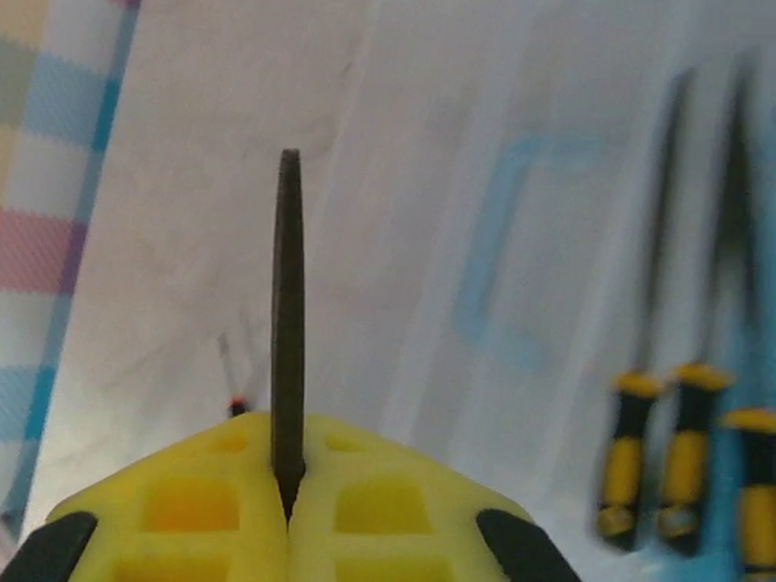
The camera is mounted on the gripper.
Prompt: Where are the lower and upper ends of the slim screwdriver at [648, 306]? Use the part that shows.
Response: [614, 546] and [680, 73]

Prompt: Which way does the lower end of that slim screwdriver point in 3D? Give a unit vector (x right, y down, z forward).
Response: x=-0.21, y=0.97, z=-0.08

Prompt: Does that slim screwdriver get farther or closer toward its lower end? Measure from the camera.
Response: Closer.

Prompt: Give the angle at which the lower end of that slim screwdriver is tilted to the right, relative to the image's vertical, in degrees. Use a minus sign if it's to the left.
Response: -8

